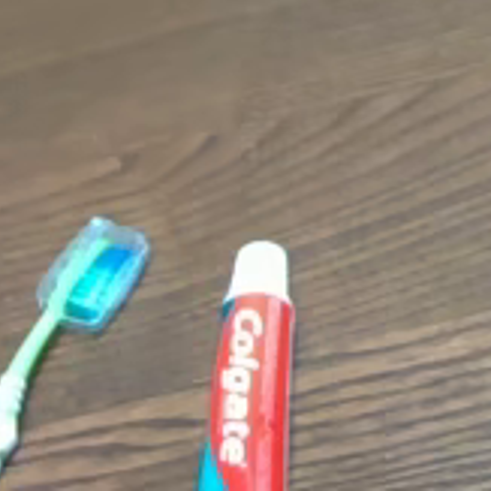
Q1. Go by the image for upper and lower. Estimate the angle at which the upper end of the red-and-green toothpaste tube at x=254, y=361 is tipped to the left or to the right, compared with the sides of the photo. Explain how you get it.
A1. Ends: upper x=265, y=242; lower x=241, y=490
Result: to the right by 6°

